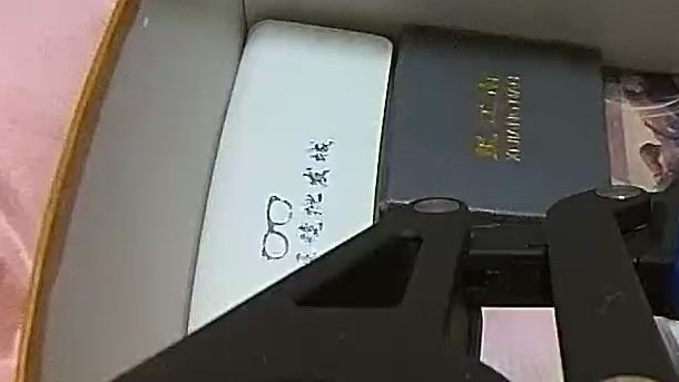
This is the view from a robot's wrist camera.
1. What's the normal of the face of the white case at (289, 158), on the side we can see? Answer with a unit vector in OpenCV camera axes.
x=-0.12, y=-0.50, z=-0.86
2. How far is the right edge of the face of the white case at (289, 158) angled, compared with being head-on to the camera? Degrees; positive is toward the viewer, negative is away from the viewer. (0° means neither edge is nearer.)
11
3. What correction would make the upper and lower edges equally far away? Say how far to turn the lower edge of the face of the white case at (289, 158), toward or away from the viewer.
Turn it away from the viewer by 33 degrees.
